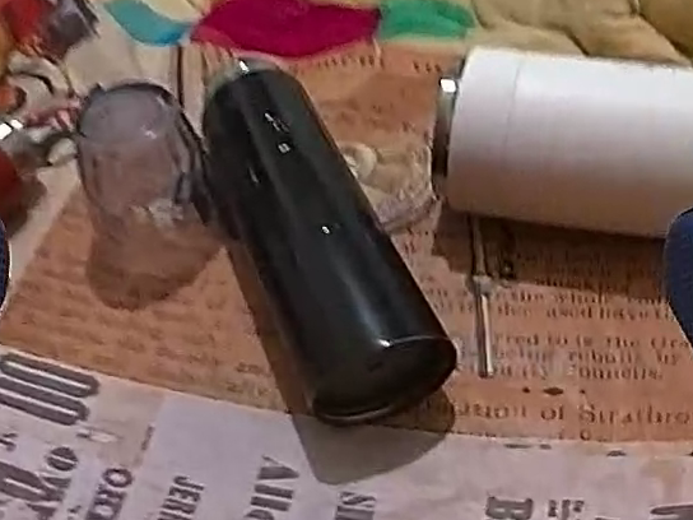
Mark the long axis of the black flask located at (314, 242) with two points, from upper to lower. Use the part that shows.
(229, 73) and (404, 408)
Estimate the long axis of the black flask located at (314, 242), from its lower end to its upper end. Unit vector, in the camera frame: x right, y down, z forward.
(-0.38, -0.70, 0.60)
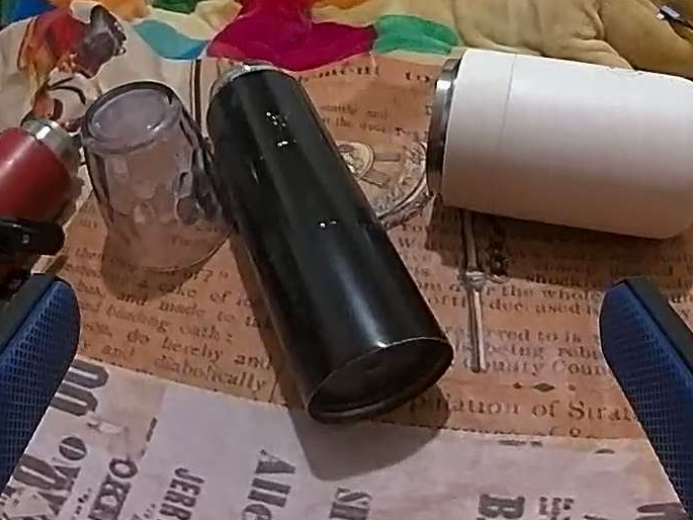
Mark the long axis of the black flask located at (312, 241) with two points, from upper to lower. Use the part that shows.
(232, 72) and (396, 408)
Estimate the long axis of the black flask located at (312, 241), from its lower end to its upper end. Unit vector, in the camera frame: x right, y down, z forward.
(-0.38, -0.72, 0.58)
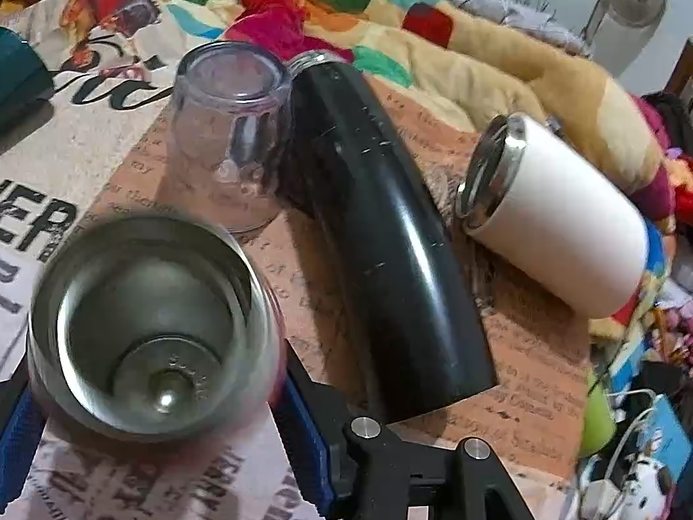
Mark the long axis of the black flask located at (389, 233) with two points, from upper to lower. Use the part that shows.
(308, 67) and (439, 410)
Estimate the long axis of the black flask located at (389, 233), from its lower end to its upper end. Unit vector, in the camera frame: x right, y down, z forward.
(-0.29, -0.88, 0.38)
